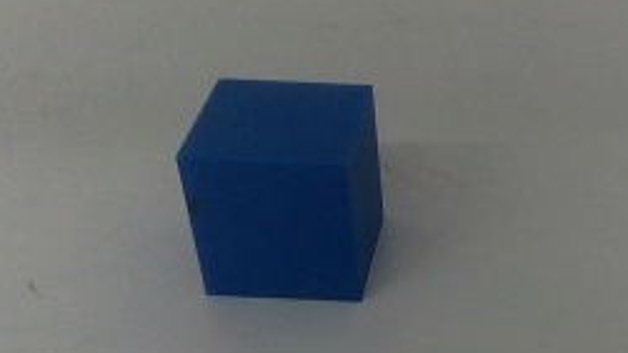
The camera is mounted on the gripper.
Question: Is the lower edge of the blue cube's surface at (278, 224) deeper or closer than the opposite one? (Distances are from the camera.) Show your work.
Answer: Normal (right, down, forward): [-0.15, 0.57, -0.81]
Result: deeper

